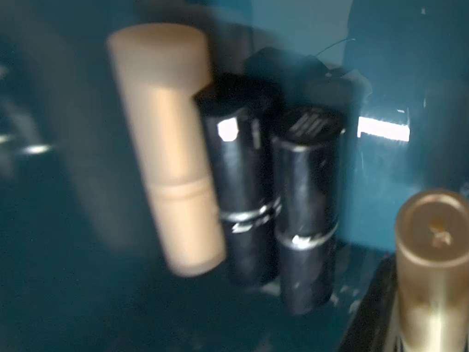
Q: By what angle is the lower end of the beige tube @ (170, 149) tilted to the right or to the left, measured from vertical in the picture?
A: 11 deg to the right
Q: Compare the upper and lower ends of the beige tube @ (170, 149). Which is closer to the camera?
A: the upper end
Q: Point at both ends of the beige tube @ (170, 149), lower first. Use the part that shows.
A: (195, 276) and (147, 23)
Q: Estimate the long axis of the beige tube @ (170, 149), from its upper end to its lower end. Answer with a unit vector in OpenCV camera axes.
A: x=0.11, y=0.76, z=0.64
